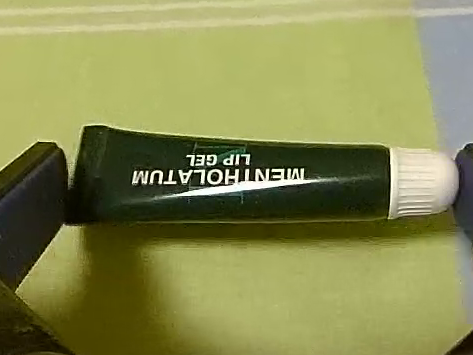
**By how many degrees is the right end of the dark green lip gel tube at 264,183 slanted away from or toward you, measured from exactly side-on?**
toward me by 6°

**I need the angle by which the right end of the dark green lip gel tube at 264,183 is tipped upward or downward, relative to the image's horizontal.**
downward by 1°

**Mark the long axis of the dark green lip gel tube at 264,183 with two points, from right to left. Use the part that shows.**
457,183 and 70,173

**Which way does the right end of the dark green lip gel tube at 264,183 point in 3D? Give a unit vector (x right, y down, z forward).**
(0.99, 0.03, -0.14)

